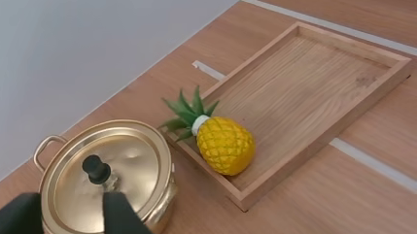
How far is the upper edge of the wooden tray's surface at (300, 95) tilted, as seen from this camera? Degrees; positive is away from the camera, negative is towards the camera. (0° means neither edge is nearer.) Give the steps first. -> Normal (right, down, forward): [-0.23, -0.65, -0.73]
Result: 43
